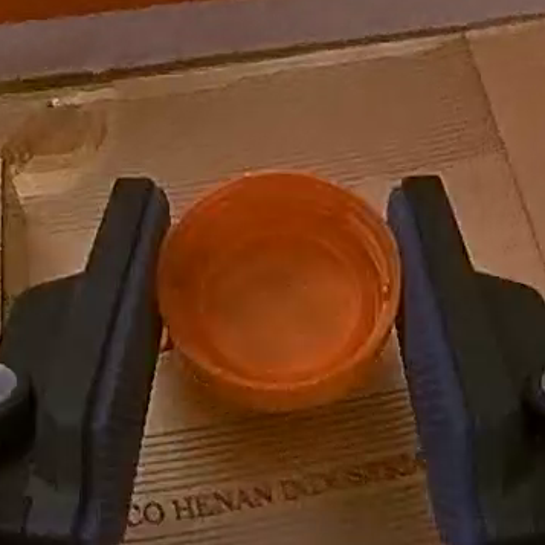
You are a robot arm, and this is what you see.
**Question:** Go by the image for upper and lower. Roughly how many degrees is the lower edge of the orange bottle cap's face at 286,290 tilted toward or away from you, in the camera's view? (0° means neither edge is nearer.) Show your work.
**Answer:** Normal (right, down, forward): [-0.01, 0.02, -1.00]
Result: 2 degrees away.

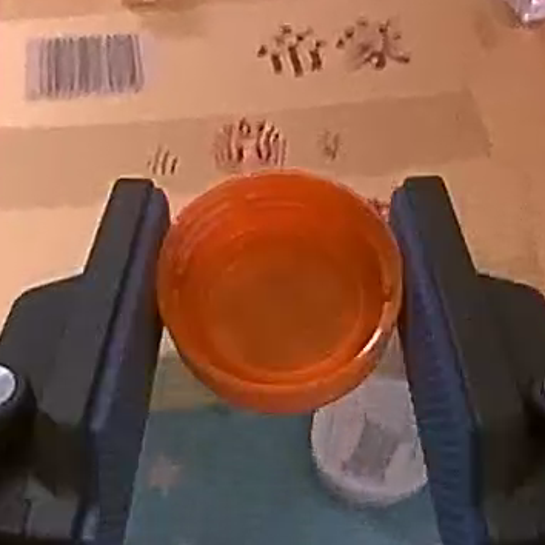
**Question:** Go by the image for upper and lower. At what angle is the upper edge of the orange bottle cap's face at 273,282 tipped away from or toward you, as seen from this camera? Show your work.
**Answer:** Normal (right, down, forward): [-0.05, -0.12, -0.99]
Result: 6 degrees away.

